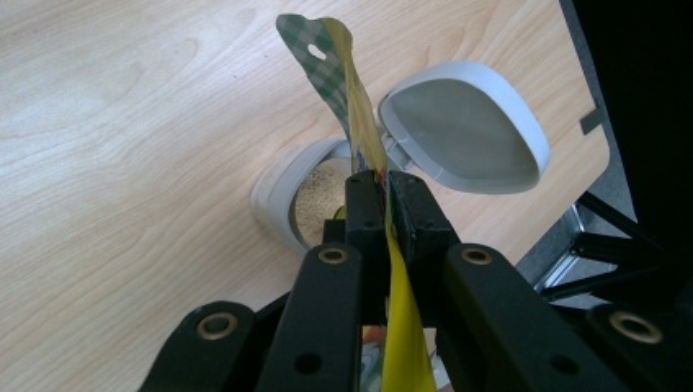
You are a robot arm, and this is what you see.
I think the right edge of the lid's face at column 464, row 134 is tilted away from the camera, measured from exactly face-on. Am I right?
no

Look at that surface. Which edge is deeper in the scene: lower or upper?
the lower edge

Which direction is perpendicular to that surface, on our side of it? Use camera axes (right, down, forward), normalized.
x=-0.60, y=0.77, z=-0.22

